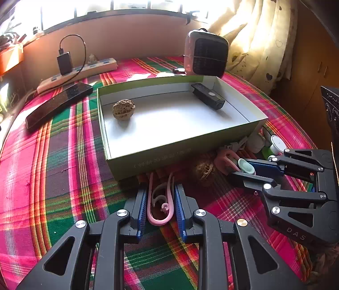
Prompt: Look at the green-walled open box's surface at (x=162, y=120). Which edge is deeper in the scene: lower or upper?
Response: upper

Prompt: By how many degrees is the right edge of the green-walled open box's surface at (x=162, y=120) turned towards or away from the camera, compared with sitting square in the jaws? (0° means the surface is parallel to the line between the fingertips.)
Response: 3 degrees away

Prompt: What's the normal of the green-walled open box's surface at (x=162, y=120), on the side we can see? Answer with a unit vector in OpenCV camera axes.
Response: x=0.12, y=-0.64, z=-0.76

